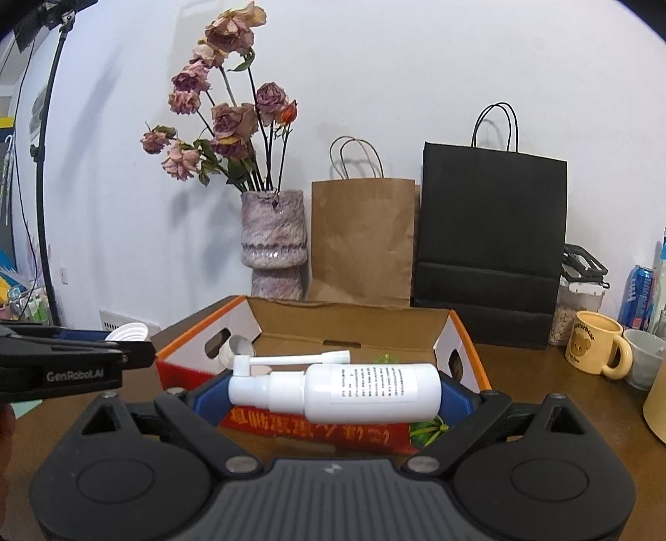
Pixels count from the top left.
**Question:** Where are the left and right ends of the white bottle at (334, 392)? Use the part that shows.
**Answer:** (229, 383) and (441, 394)

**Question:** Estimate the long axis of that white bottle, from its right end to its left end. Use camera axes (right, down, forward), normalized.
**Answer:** [-0.99, -0.01, 0.10]

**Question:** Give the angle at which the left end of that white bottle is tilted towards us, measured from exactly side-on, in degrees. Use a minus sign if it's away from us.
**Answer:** -5

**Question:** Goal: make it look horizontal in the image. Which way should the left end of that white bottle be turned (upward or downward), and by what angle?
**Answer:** turn it 3 deg down

